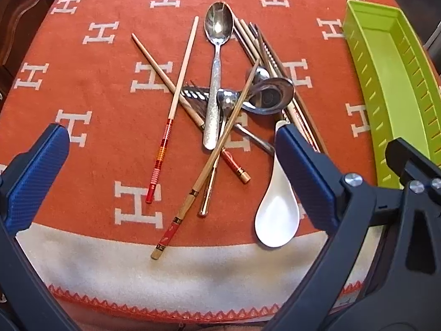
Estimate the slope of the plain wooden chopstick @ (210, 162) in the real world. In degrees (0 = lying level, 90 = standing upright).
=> 4 degrees
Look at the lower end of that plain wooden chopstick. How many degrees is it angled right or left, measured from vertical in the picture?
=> 28 degrees left
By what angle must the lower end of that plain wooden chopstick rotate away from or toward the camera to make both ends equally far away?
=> Turn it 14 degrees away from the camera
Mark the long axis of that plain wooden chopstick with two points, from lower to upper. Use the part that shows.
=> (152, 258) and (258, 59)
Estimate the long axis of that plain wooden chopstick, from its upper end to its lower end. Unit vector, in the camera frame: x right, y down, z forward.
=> [-0.43, 0.88, -0.20]
